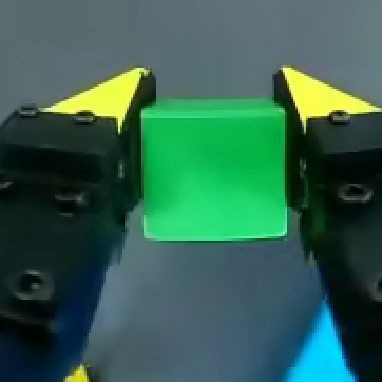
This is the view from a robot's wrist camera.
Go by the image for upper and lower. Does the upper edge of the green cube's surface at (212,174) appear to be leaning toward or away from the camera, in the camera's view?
Toward.
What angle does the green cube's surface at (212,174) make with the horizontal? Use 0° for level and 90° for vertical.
13°.
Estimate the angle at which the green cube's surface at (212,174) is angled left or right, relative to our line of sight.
Right by 3°.
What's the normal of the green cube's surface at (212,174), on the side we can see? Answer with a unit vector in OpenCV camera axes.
x=0.00, y=0.29, z=-0.96
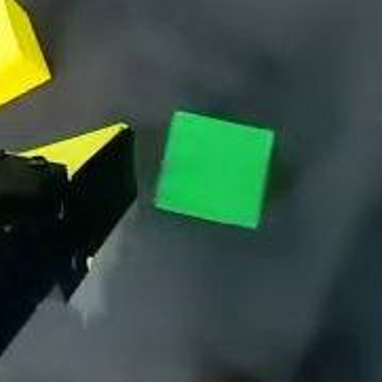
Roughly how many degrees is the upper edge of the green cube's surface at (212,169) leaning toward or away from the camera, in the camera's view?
Away by 4°.
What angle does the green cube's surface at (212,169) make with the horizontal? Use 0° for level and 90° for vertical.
1°.
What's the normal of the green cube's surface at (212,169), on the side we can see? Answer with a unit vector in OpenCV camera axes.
x=-0.08, y=-0.01, z=-1.00
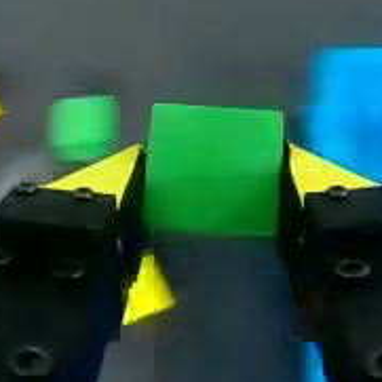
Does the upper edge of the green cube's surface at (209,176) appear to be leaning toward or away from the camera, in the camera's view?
Away.
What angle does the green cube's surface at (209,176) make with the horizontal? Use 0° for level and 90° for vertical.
9°.
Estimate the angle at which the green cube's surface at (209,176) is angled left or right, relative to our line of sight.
Left by 3°.
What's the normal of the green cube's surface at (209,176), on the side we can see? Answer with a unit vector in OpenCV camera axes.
x=-0.09, y=-0.17, z=-0.98
